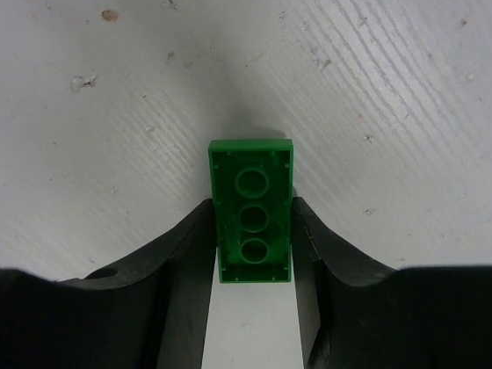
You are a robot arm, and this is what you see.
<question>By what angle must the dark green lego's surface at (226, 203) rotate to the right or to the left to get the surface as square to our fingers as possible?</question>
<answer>turn it 2 degrees left</answer>
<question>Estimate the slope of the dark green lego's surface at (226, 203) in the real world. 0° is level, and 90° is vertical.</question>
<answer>1 degree</answer>
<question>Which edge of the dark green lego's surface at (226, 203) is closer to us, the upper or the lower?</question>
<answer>upper</answer>
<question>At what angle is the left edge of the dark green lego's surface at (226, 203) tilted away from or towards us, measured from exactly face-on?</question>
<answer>5 degrees away</answer>
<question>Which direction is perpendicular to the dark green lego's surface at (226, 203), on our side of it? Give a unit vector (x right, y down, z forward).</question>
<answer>[-0.03, 0.44, -0.90]</answer>
